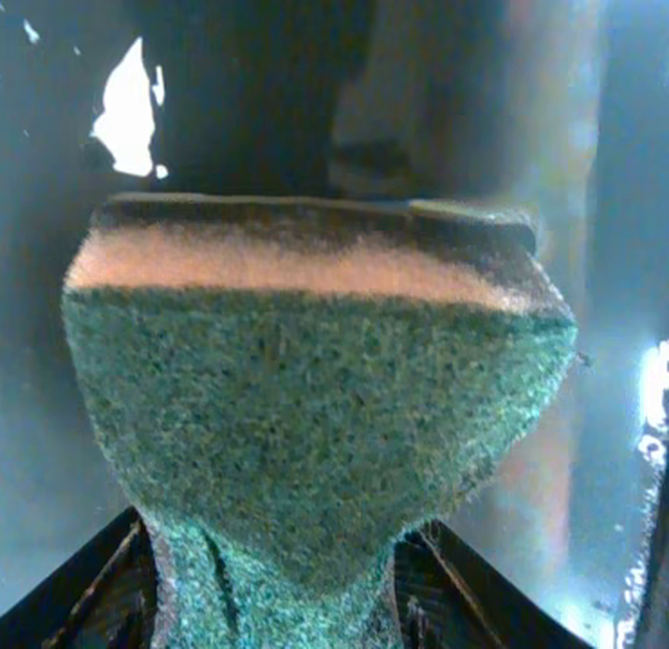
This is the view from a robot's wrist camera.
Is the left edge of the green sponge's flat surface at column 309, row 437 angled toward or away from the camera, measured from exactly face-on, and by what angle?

1 degree toward.

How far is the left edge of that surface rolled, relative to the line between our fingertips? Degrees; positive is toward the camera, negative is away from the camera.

-2

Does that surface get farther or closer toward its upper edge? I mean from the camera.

Closer.

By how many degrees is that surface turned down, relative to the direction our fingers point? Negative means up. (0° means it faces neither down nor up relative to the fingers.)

2

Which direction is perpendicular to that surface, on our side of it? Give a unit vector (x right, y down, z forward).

[0.05, 0.45, -0.89]

